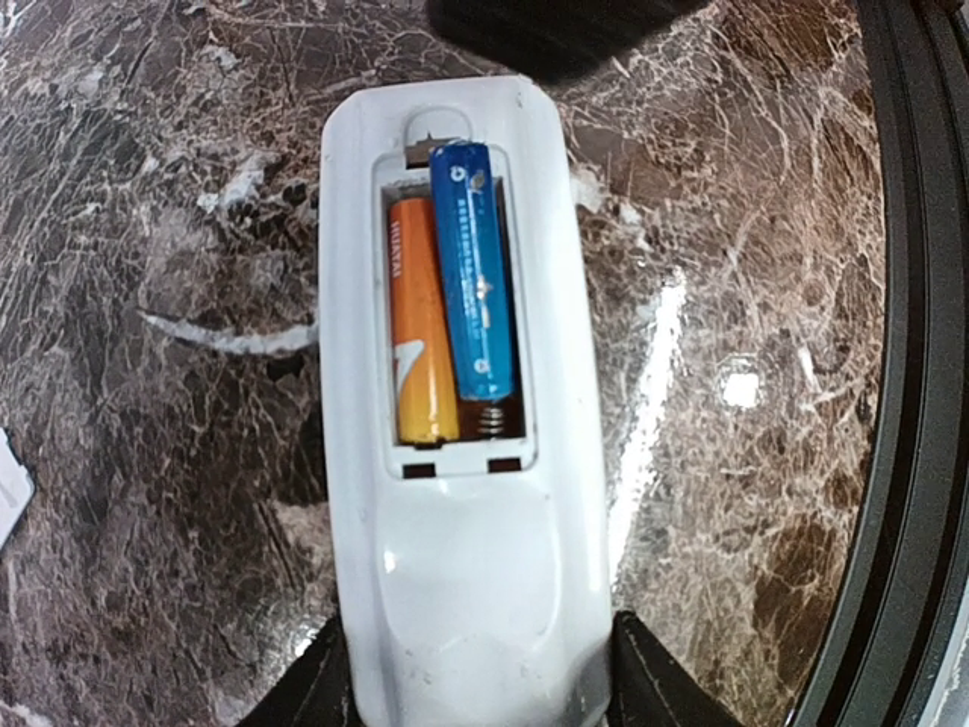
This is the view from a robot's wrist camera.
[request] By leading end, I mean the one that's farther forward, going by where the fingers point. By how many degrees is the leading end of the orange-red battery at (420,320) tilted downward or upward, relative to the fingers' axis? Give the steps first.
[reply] Ends: upper (411,197); lower (430,443)
Axis, lower to upper (right, down, forward): x=-0.10, y=-0.99, z=0.13
Fingers: x=-0.02, y=-0.40, z=0.92
Result: 59 deg up
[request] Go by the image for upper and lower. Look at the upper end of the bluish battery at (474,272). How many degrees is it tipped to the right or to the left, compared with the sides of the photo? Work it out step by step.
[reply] Ends: upper (457,141); lower (490,402)
Result: 7 deg left
